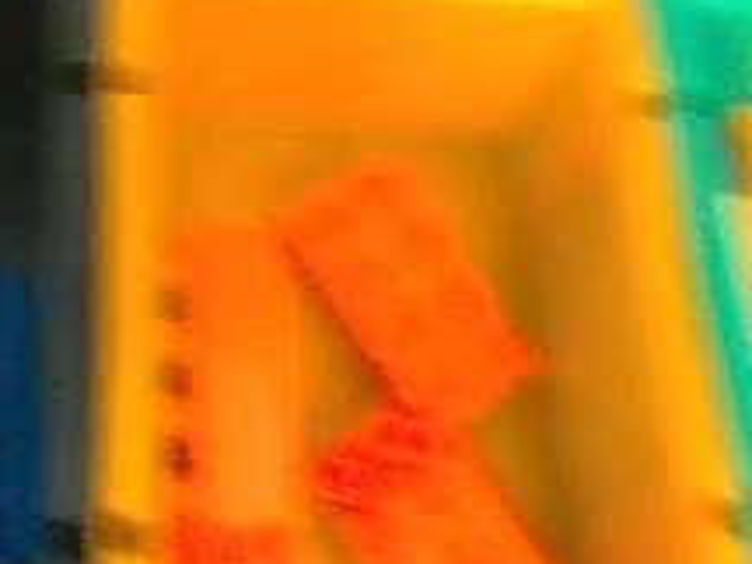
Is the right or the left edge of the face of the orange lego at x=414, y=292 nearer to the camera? Left
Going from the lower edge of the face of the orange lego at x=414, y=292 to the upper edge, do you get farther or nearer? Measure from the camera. Farther
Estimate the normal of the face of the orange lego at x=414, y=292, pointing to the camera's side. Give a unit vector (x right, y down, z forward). (0.24, -0.33, -0.91)
